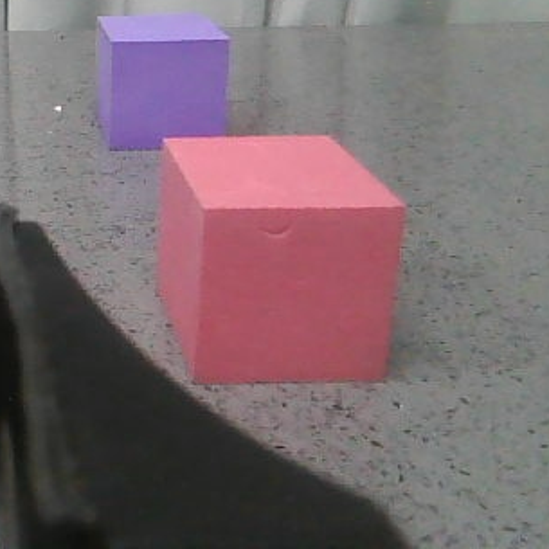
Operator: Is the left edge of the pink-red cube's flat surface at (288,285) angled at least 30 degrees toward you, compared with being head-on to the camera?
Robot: Nope
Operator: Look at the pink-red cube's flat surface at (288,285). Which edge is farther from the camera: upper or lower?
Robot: Lower
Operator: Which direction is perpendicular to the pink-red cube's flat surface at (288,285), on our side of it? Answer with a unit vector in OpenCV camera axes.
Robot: [0.26, 0.48, -0.84]
